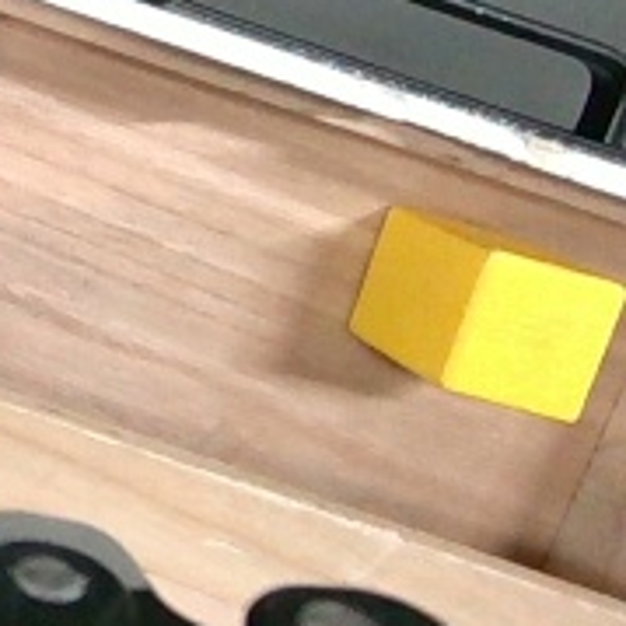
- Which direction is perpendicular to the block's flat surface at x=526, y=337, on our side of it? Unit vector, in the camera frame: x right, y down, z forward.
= x=0.47, y=0.38, z=-0.80
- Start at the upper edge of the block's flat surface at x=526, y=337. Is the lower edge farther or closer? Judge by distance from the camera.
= Farther
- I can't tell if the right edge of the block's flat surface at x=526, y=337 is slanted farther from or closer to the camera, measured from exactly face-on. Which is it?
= Farther
